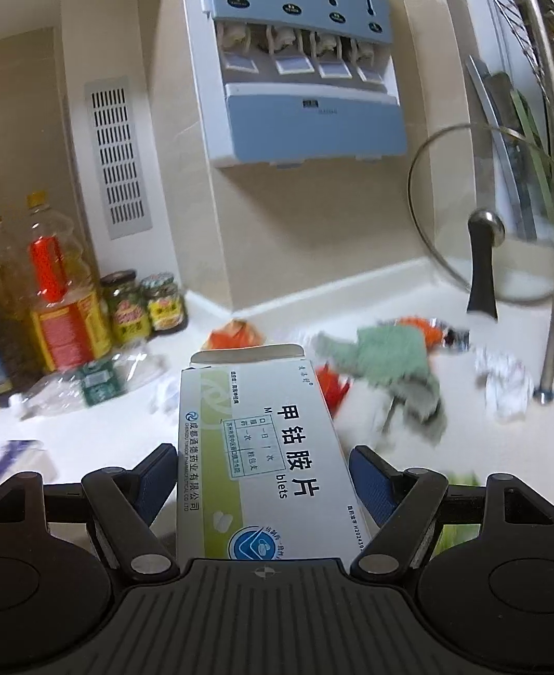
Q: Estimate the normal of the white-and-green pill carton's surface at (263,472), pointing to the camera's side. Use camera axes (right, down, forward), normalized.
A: x=-0.04, y=-0.79, z=-0.61
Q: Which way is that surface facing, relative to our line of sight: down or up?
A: up
